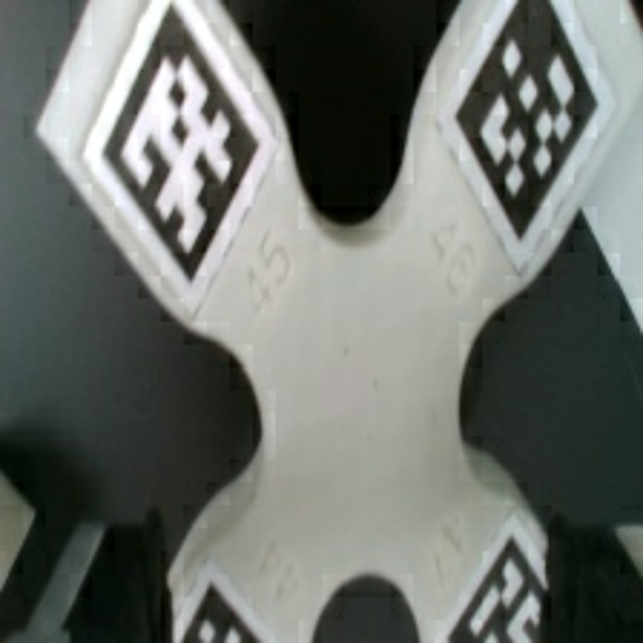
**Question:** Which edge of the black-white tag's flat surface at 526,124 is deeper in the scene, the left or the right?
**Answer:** right

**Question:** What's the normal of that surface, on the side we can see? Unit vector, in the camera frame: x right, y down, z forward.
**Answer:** x=0.07, y=0.29, z=-0.95

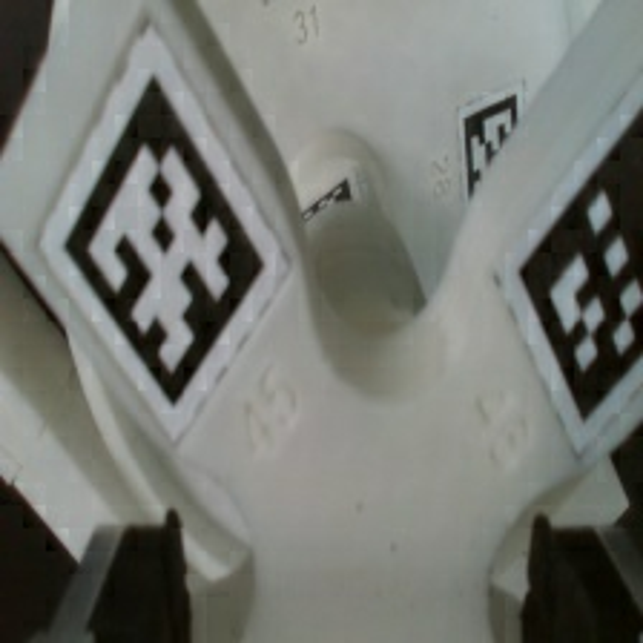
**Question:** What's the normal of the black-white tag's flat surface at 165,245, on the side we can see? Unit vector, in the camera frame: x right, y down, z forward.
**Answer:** x=0.02, y=0.43, z=-0.90

